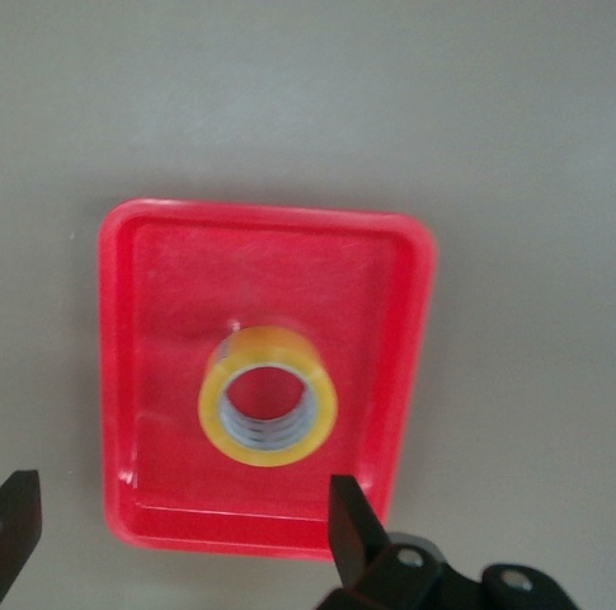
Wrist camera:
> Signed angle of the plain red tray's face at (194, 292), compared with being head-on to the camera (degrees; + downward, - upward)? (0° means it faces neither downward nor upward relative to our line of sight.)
16
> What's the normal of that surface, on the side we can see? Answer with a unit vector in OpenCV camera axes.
x=0.12, y=0.29, z=-0.95
